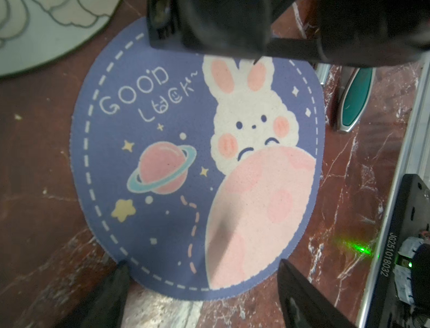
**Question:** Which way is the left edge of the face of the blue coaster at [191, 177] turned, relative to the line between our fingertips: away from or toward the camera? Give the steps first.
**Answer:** Normal (right, down, forward): x=0.45, y=-0.02, z=-0.89
Line between the fingertips: x=1.00, y=0.00, z=0.06
Result: toward

